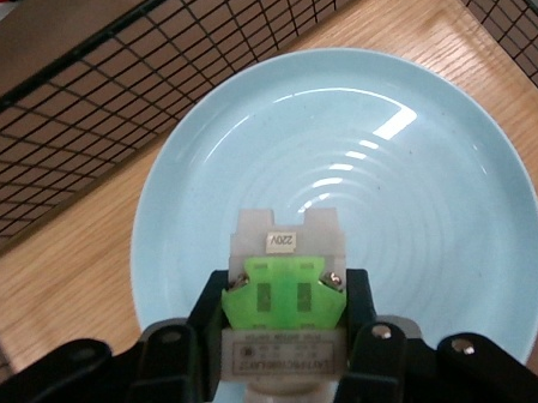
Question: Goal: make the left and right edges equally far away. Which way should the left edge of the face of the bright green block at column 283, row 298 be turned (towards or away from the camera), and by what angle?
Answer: Turn it 6° towards the camera

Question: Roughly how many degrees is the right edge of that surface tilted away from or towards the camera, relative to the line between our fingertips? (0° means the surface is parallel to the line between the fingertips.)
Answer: 1° towards the camera

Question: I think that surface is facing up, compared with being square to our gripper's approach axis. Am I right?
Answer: Yes

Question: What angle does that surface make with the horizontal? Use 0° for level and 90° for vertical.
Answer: 2°

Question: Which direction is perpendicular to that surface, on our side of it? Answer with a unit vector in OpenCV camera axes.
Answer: x=-0.14, y=-0.07, z=-0.99

